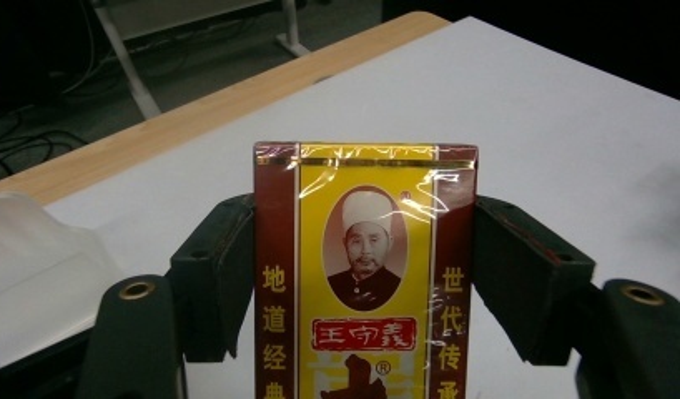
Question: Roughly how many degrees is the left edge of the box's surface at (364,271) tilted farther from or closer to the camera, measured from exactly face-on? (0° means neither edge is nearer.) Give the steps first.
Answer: Normal (right, down, forward): x=0.04, y=0.05, z=-1.00
Result: Closer by 7°.

